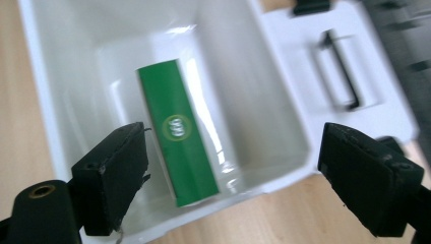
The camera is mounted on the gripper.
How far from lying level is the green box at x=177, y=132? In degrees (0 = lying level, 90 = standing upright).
1 deg.
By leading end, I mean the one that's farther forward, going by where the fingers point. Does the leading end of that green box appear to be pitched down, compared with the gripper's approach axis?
Nope.
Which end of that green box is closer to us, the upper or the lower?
Lower.
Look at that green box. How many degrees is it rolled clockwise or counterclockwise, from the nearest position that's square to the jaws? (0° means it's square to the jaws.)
20 deg counterclockwise.
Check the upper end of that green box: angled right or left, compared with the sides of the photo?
Left.
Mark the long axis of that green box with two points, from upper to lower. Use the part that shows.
x=157, y=63 and x=197, y=200
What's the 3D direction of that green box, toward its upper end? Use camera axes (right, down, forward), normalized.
[-0.30, -0.94, 0.14]
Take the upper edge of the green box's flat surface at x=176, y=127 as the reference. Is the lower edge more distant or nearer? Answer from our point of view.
Nearer.
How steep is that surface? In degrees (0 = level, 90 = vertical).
2 deg.
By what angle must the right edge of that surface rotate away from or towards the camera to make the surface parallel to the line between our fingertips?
Turn it 5 deg towards the camera.
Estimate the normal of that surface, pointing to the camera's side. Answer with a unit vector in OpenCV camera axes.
[0.10, -0.18, -0.98]
